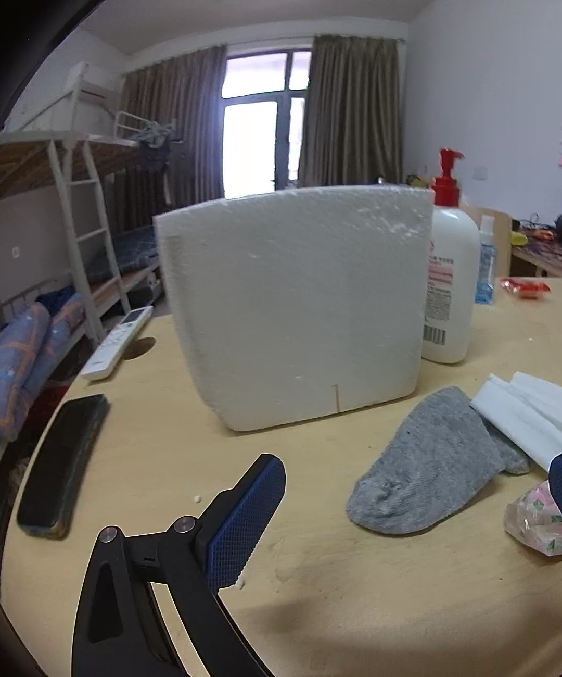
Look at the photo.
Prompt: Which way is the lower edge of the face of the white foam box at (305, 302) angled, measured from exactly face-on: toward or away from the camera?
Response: away from the camera

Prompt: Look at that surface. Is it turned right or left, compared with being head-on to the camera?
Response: right

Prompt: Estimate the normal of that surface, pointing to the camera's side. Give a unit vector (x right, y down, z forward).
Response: x=0.08, y=0.44, z=-0.89

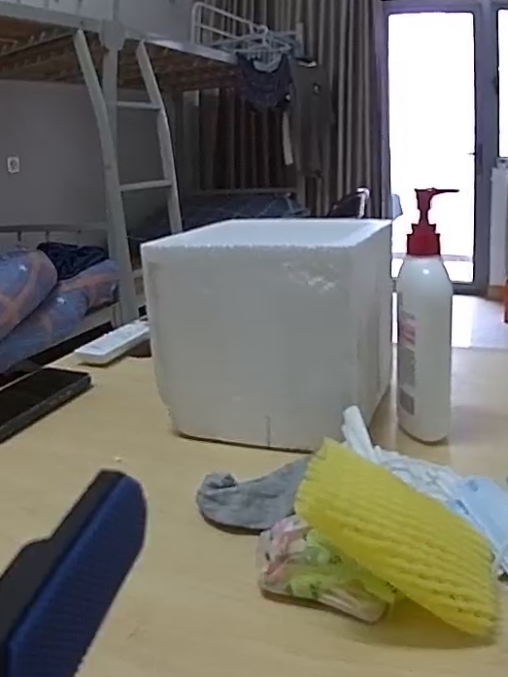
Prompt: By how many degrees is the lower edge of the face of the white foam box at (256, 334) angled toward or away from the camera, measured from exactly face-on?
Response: 17 degrees away from the camera

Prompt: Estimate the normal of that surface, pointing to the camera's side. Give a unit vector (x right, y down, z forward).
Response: x=-0.37, y=0.29, z=-0.88

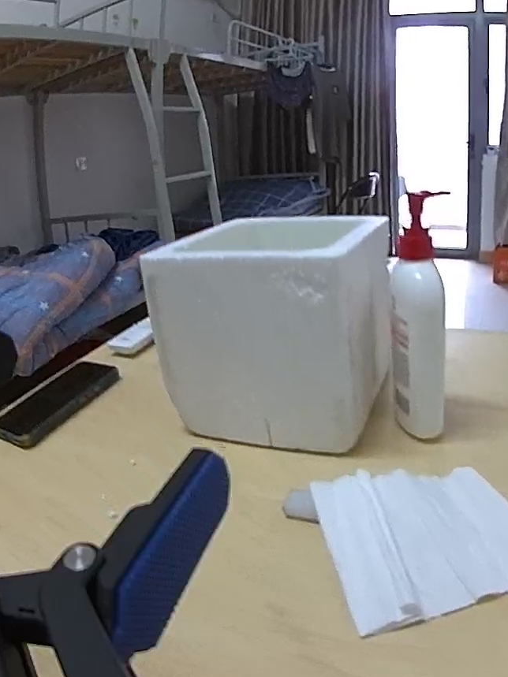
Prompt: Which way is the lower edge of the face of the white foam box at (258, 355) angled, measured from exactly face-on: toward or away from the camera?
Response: away from the camera

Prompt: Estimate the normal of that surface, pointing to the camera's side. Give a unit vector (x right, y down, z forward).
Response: x=-0.42, y=0.39, z=-0.82

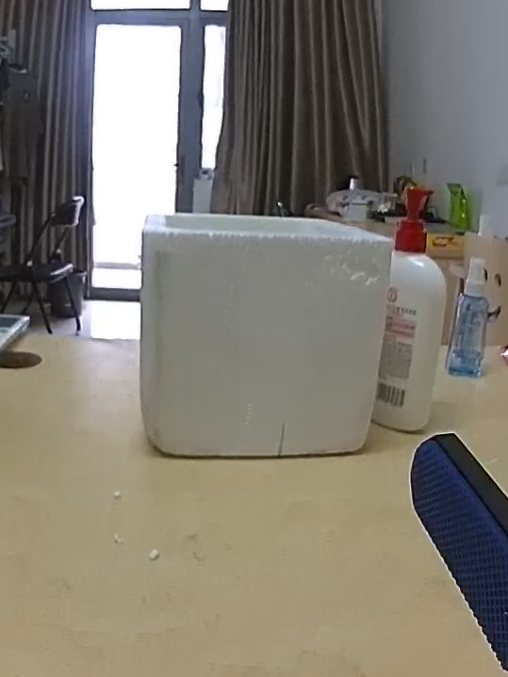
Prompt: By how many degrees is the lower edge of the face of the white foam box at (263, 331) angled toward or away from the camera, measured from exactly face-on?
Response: 16 degrees away from the camera

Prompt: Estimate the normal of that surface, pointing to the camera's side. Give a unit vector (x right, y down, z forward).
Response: x=0.17, y=0.28, z=-0.94

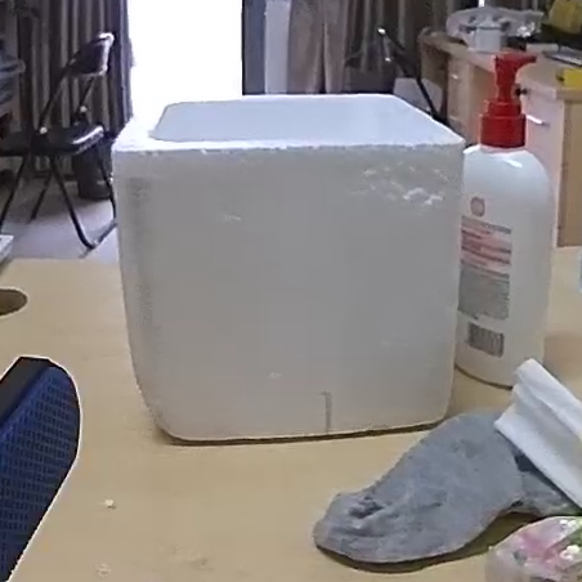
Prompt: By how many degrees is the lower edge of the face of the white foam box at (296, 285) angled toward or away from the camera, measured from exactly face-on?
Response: 21 degrees away from the camera

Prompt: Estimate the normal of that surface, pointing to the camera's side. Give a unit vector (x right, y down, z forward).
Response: x=0.10, y=0.37, z=-0.92

